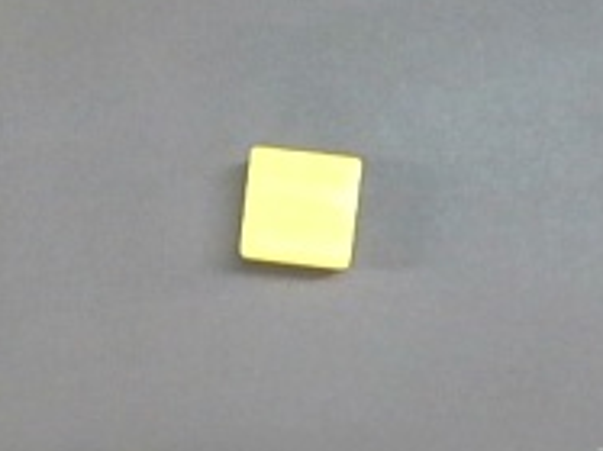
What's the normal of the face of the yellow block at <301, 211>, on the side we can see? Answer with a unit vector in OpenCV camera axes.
(0.00, -0.05, -1.00)
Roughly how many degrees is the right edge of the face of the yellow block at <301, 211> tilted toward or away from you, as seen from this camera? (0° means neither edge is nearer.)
0°.
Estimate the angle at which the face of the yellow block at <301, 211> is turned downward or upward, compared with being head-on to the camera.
Up by 4°.
